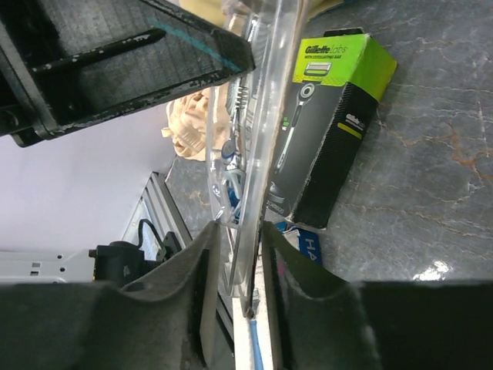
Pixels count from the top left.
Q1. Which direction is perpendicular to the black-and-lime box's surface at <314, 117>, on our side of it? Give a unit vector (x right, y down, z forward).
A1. x=-0.77, y=-0.22, z=-0.60

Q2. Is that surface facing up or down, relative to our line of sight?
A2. Up.

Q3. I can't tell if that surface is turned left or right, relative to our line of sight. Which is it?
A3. Left.

